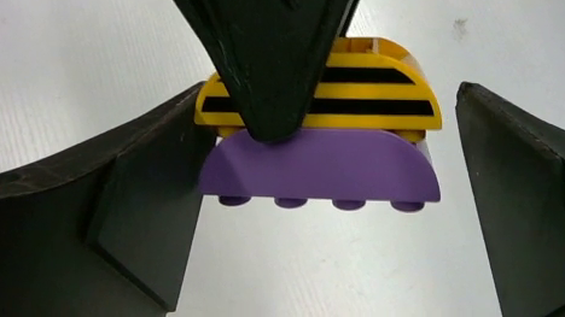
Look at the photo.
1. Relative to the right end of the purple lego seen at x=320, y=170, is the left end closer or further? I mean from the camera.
further
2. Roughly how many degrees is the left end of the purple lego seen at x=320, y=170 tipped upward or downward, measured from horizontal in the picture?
down by 2°
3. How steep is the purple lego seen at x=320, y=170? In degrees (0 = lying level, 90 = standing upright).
18°
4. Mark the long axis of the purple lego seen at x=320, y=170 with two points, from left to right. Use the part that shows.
x=200, y=173 and x=438, y=167
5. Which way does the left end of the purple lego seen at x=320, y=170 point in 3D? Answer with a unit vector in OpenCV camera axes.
x=-0.97, y=0.02, z=0.25
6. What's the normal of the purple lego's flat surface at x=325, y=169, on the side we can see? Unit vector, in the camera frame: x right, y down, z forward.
x=-0.23, y=0.34, z=-0.91
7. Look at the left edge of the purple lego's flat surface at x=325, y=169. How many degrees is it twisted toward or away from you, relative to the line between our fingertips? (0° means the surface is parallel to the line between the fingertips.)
away by 6°
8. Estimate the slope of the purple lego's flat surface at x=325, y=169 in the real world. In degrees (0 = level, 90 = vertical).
30°
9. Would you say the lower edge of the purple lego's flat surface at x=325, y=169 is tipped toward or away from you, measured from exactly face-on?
away
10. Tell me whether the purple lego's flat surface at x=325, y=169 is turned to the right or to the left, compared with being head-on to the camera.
left
